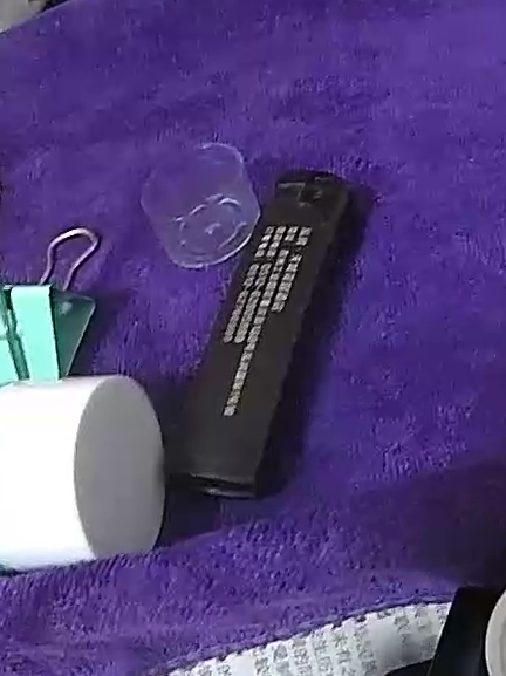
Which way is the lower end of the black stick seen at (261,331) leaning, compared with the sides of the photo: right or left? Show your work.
Ends: lower (209,495); upper (324,171)
Result: left

